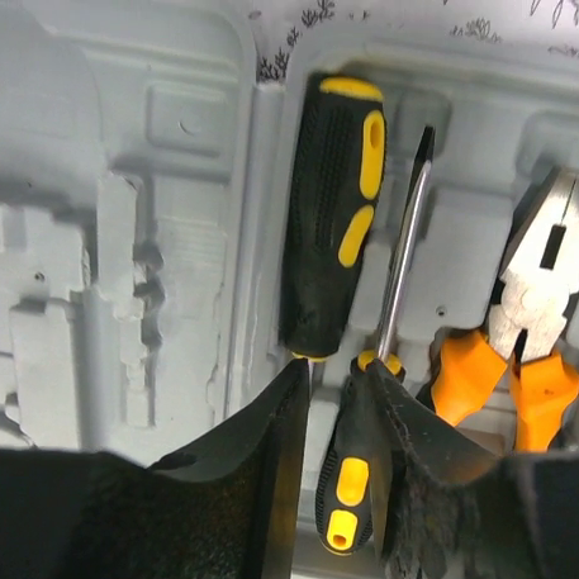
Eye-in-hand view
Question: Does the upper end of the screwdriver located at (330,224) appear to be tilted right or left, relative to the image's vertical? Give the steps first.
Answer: Ends: upper (356,78); lower (307,359)
Result: Right

